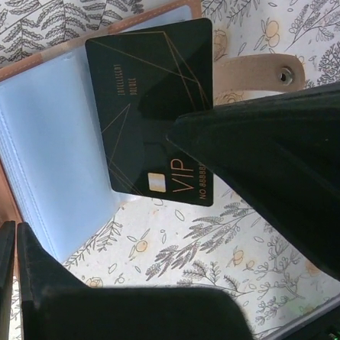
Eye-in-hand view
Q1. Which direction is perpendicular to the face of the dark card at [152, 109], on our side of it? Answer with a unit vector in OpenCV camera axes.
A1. x=-0.33, y=0.43, z=-0.84

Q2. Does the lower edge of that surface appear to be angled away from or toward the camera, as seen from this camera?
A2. Away from the camera.

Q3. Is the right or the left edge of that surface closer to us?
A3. The right edge.

